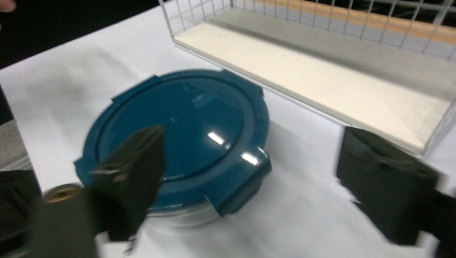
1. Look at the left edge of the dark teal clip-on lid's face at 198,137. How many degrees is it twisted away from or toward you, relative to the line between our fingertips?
away from me by 7°
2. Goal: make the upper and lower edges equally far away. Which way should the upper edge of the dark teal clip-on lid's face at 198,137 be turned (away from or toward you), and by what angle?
turn it toward me by 40°
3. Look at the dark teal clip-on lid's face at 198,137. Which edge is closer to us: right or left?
the right edge
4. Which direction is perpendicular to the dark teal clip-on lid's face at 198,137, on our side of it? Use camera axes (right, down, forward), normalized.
[-0.11, -0.66, -0.74]
